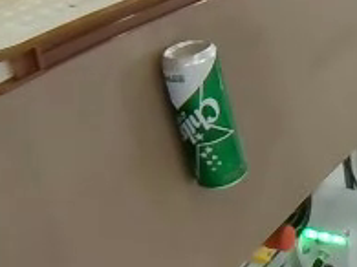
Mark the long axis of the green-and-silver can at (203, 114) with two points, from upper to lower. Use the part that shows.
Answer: (183, 41) and (224, 187)
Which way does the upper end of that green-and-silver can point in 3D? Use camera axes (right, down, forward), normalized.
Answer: (-0.28, -0.87, -0.40)
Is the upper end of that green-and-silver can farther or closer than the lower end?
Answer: Closer.
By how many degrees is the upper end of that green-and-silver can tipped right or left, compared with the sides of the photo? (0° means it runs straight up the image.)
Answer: 16 degrees left.
